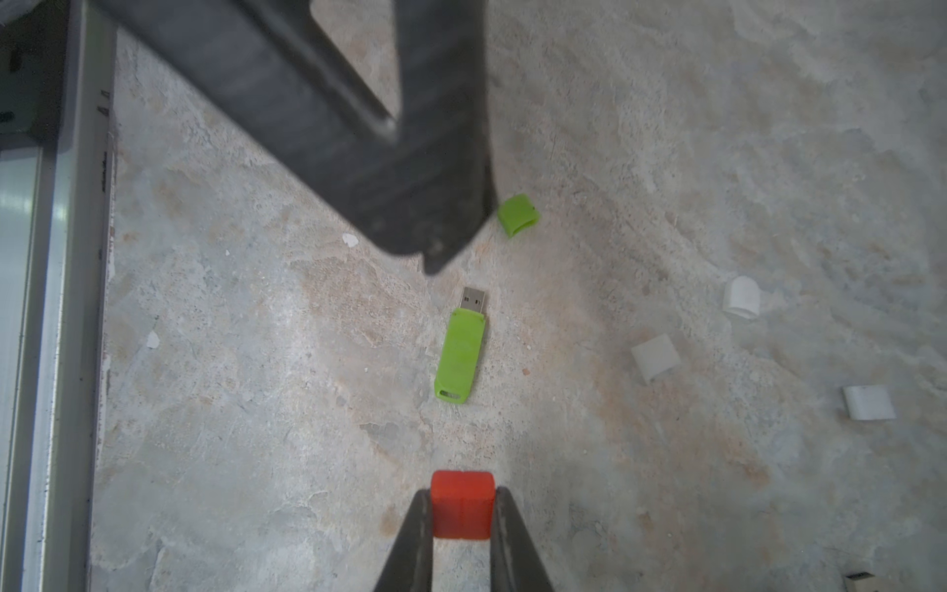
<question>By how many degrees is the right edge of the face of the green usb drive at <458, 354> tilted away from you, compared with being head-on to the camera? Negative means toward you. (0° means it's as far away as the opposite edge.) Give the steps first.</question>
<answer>Normal (right, down, forward): [0.08, -0.27, -0.96]
Result: 2</answer>
